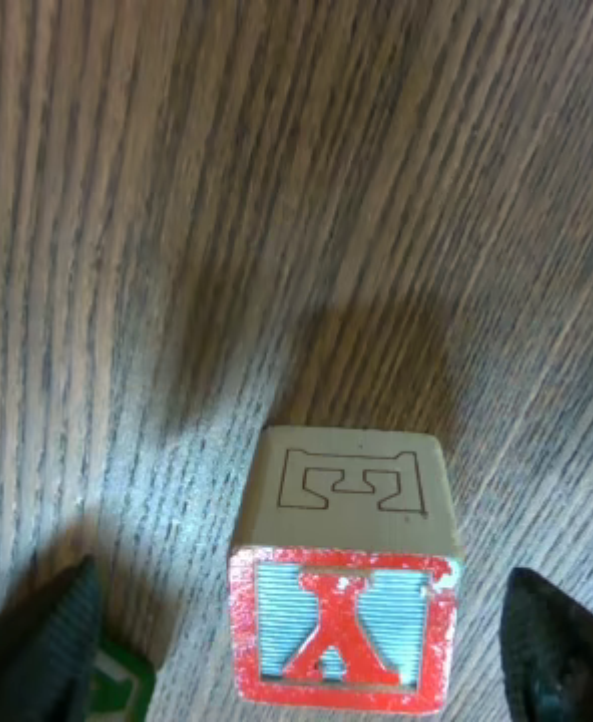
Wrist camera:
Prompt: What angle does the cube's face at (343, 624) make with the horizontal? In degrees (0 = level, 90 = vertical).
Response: 4°

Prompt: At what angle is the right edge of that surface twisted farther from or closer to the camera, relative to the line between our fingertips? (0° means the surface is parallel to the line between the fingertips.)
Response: 6° closer

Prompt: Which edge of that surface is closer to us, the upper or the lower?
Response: Upper

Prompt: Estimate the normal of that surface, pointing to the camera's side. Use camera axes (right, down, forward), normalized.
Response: [-0.11, 0.35, -0.93]

